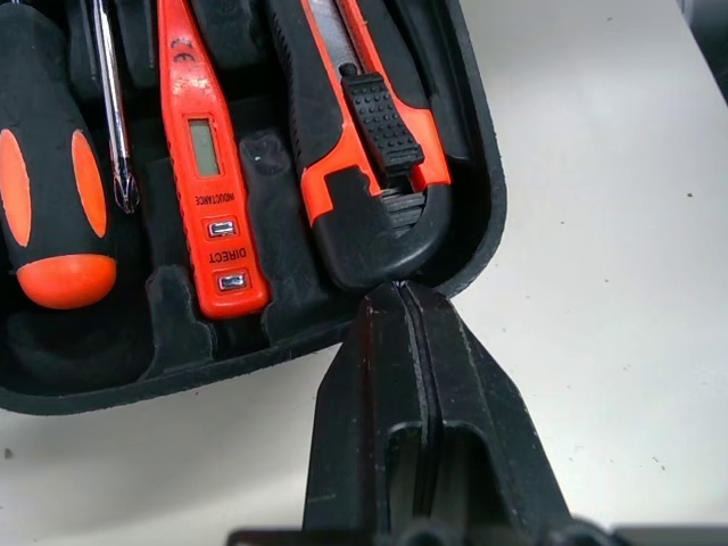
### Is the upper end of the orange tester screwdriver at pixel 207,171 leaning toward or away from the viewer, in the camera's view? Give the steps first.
Ends: upper 172,0; lower 237,316
Axis, lower to upper (right, down, forward): [-0.26, -0.94, 0.22]
Result: away

